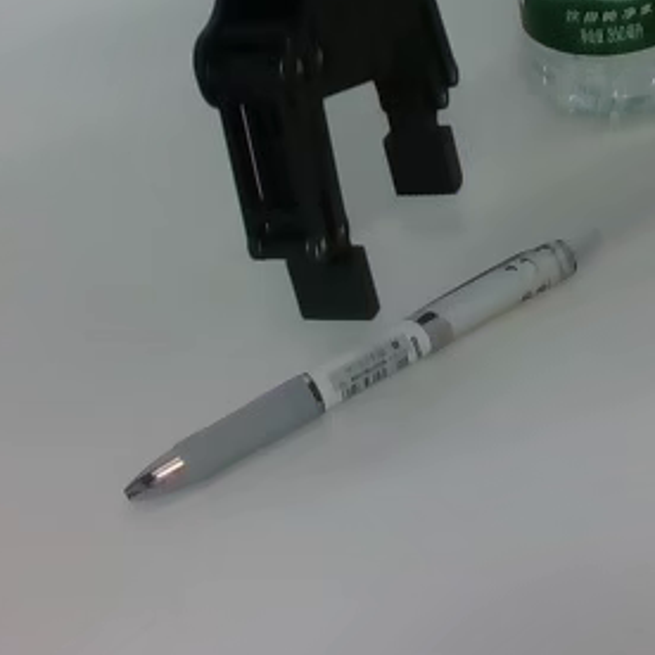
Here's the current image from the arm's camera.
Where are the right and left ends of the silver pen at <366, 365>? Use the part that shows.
<598, 236> and <127, 498>
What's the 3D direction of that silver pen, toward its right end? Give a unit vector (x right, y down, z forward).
[0.86, -0.46, 0.23]
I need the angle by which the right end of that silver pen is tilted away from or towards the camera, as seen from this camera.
away from the camera by 15 degrees
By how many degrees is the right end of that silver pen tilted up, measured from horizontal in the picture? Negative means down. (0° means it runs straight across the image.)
29
